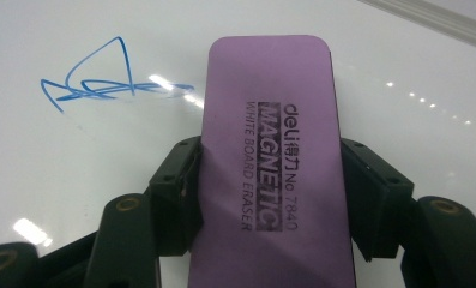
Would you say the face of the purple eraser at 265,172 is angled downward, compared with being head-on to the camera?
No.
